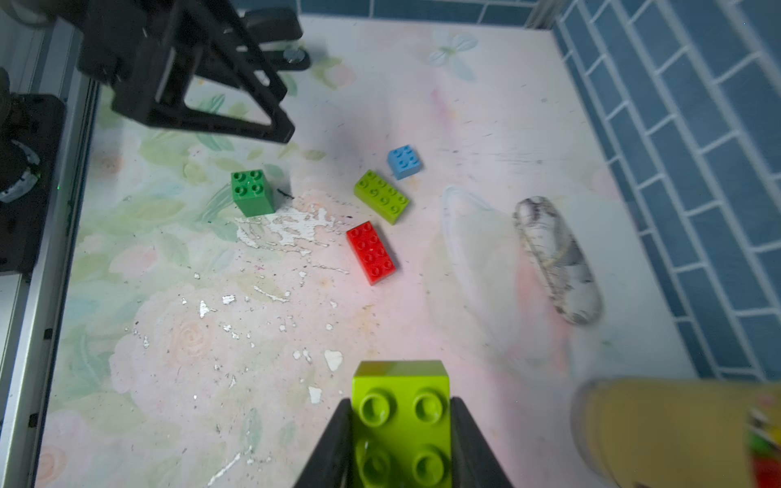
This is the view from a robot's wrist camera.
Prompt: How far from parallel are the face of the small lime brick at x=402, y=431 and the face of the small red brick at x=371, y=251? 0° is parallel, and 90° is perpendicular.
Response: 13°

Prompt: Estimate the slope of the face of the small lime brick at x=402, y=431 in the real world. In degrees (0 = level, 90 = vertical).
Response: 16°

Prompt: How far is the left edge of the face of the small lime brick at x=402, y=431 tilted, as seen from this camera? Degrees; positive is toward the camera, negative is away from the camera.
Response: 5

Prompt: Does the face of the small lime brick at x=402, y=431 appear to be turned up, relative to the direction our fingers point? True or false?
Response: true

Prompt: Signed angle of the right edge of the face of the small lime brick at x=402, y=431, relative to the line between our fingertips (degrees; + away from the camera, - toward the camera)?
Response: 3

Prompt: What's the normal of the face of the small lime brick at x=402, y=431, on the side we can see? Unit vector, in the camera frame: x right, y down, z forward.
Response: x=0.03, y=-0.10, z=-0.99

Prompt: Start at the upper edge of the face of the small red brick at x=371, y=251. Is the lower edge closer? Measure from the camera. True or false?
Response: true

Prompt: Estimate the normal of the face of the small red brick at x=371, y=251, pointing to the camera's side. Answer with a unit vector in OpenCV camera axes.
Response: x=0.13, y=-0.29, z=-0.95

